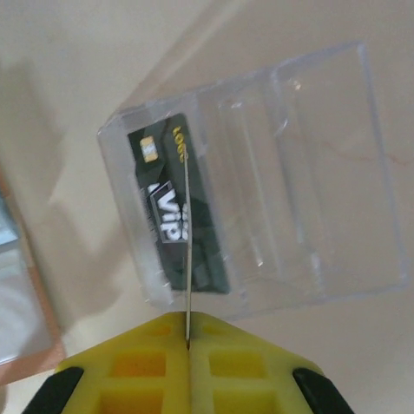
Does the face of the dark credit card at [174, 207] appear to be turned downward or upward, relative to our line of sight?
Downward.
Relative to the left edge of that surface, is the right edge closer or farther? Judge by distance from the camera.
Closer.
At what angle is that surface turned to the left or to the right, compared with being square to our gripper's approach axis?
37° to the left.
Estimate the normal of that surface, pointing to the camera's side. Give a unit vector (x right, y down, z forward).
x=-0.55, y=0.28, z=-0.79
